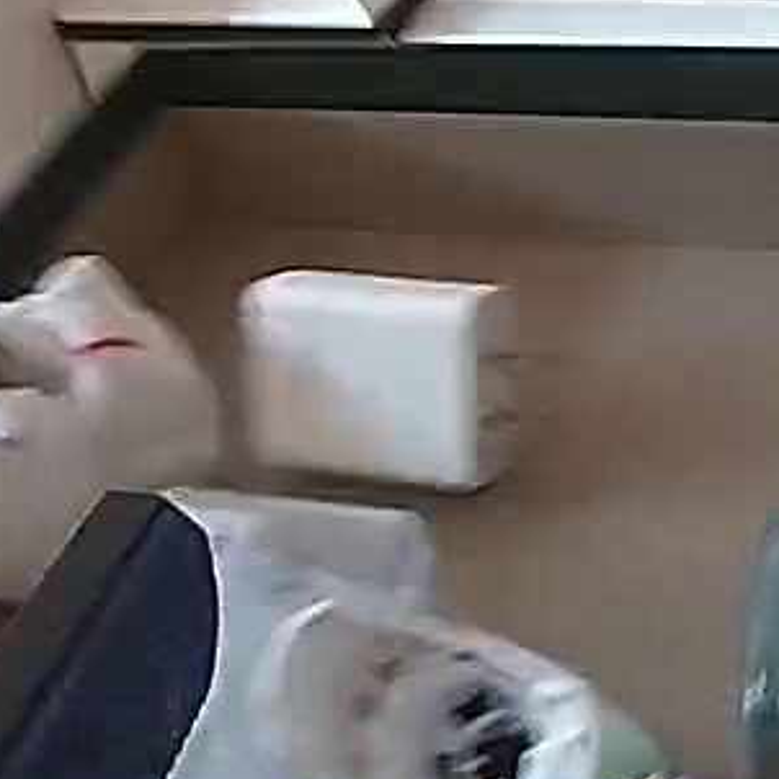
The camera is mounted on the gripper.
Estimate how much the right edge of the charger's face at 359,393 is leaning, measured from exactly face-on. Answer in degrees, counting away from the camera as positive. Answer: -27
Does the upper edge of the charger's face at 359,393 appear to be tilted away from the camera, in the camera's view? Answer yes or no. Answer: no
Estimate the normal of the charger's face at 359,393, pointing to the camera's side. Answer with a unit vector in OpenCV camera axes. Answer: [-0.42, 0.28, -0.86]
